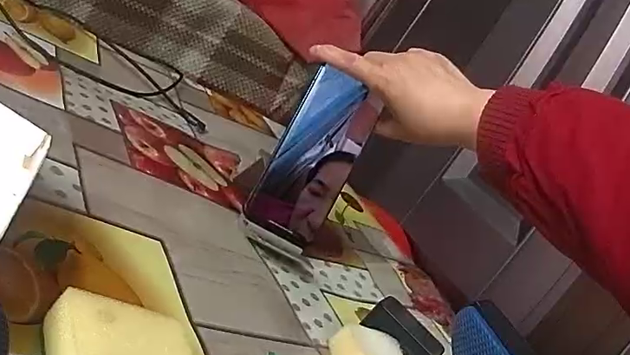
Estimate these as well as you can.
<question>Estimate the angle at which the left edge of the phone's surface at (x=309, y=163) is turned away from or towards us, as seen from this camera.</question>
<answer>25 degrees towards us</answer>
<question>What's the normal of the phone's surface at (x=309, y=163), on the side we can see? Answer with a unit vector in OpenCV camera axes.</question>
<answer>[0.42, 0.13, -0.90]</answer>
